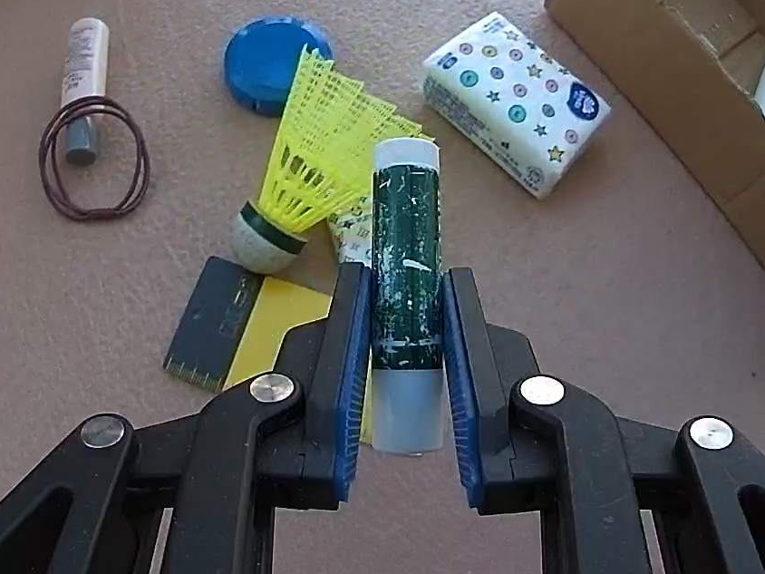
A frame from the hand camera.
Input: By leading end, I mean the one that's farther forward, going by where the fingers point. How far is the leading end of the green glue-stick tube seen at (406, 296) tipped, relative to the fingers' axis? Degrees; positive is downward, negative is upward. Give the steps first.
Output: Ends: upper (407, 138); lower (405, 453)
Axis, lower to upper (right, down, forward): [0.02, -0.99, 0.14]
Fingers: [0.03, -0.52, 0.86]
Result: -51
